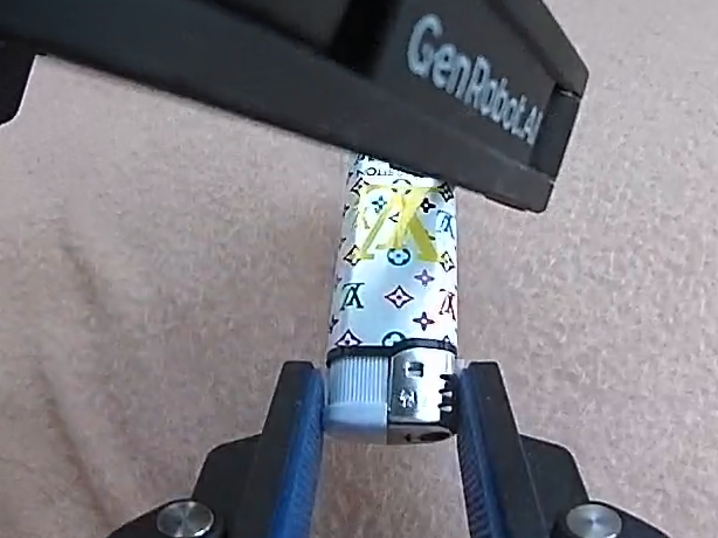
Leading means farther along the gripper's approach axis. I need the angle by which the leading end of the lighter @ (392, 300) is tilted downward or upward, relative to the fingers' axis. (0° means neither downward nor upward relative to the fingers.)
39 deg up.

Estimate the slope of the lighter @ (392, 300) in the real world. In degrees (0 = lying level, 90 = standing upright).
3 deg.

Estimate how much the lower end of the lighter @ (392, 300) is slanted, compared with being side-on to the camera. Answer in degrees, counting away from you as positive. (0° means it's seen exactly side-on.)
-29

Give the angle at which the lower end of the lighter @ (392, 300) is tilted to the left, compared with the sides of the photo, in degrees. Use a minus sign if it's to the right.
3

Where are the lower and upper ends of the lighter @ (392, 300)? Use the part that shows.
(384, 443) and (400, 157)

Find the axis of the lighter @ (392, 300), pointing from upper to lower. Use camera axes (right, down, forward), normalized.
[-0.07, 0.86, -0.51]

